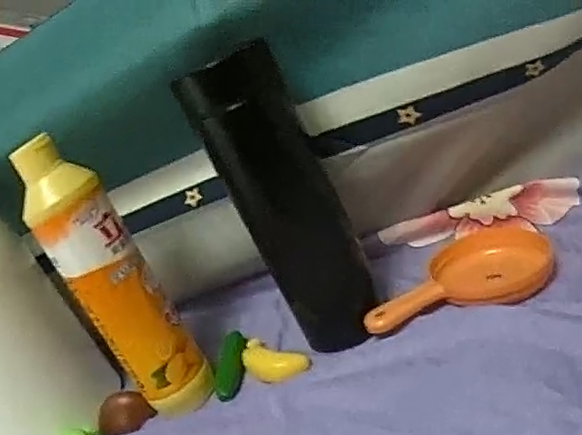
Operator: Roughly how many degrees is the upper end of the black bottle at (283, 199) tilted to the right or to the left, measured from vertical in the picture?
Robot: to the left by 26°
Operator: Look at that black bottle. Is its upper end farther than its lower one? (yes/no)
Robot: no
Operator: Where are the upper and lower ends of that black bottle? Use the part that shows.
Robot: (211, 57) and (354, 345)
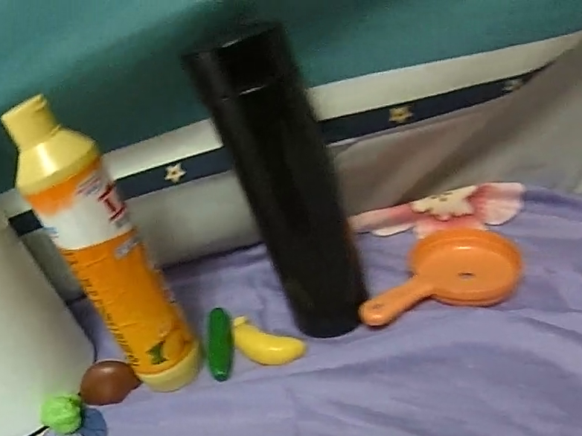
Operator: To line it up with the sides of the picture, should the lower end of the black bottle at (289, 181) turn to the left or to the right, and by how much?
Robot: turn it to the left by 21°
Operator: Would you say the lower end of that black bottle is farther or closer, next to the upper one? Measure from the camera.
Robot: farther
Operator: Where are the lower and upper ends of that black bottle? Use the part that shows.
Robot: (341, 334) and (226, 34)
